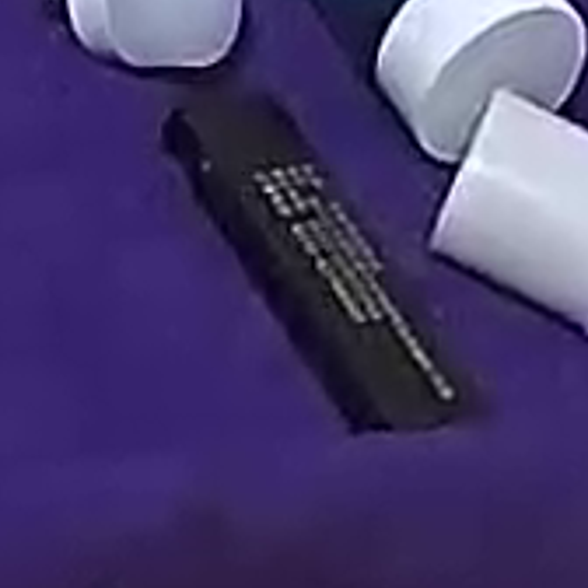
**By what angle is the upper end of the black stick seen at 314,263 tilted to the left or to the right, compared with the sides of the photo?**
Left by 34 deg.

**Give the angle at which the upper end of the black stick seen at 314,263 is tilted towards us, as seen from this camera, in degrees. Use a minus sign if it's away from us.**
-29

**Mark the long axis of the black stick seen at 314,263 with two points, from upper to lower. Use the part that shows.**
192,87 and 430,441

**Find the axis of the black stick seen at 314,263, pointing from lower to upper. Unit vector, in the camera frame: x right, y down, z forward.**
(-0.50, -0.73, 0.47)

